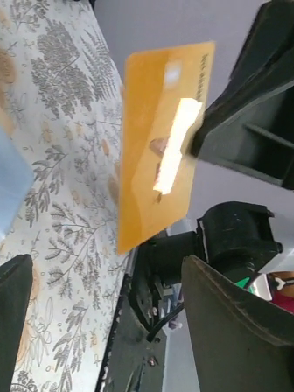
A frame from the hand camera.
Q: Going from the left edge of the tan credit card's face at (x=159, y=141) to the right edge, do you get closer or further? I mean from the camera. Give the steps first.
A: Normal (right, down, forward): [0.76, 0.34, -0.56]
Result: further
